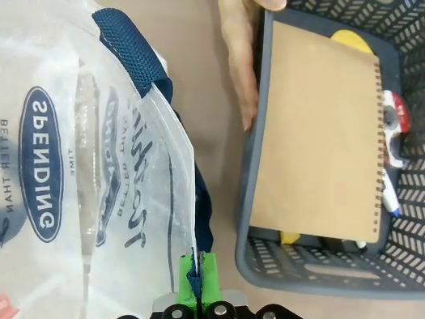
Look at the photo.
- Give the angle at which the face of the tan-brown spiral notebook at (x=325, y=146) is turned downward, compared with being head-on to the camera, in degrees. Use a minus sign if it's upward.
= -9
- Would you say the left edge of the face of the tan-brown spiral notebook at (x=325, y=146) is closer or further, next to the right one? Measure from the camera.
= Closer.
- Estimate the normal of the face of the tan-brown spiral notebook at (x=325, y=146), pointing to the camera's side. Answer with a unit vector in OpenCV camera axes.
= [0.12, -0.10, -0.99]
